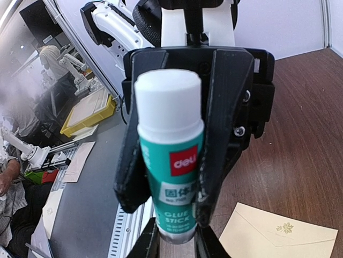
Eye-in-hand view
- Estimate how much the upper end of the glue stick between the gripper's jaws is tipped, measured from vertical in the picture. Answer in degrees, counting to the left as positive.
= 4
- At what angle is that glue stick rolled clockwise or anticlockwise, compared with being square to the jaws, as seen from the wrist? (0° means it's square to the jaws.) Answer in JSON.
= {"direction": "anticlockwise", "degrees": 2}
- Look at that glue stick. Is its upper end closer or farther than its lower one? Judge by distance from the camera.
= closer
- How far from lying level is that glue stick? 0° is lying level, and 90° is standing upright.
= 62 degrees
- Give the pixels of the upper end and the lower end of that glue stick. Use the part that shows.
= (x=164, y=69) and (x=178, y=244)
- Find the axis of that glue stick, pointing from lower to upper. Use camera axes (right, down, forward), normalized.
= (-0.06, -0.90, -0.44)
